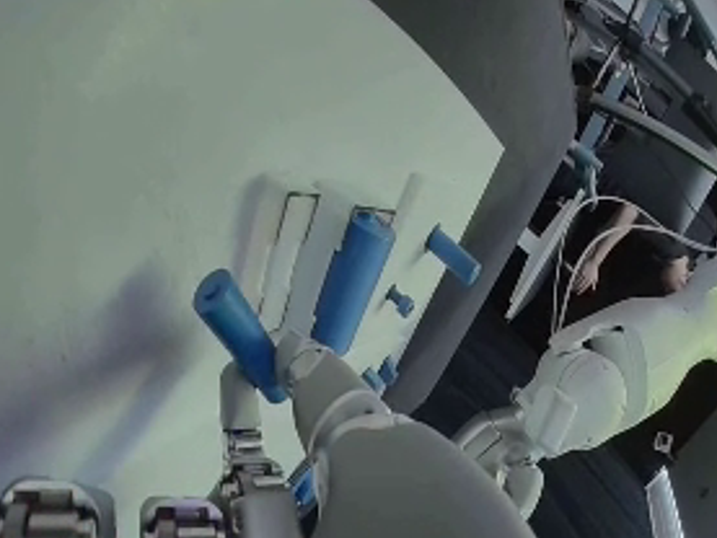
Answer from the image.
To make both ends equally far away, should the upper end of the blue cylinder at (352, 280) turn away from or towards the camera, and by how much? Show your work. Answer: Ends: upper (381, 213); lower (325, 347)
Axis, lower to upper (right, down, forward): [0.43, -0.83, -0.35]
Result: turn it away from the camera by 23 degrees
